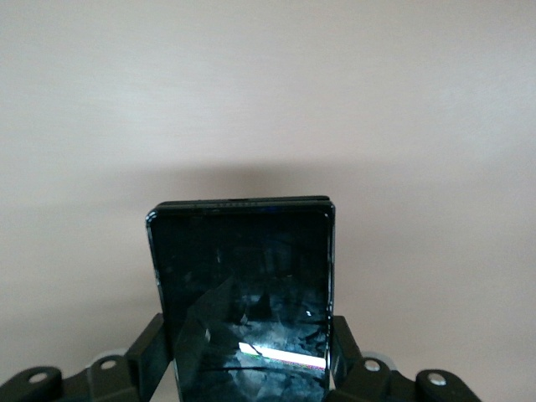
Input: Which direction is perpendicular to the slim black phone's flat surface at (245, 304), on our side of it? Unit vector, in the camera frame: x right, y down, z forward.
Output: (-0.06, 0.20, -0.98)
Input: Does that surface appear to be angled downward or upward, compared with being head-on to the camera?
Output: down
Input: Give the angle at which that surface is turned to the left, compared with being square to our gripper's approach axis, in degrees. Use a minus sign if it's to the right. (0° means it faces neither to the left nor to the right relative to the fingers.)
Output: 3
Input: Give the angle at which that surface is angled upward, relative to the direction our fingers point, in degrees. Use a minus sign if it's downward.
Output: -7
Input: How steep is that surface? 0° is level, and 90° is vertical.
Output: 12 degrees
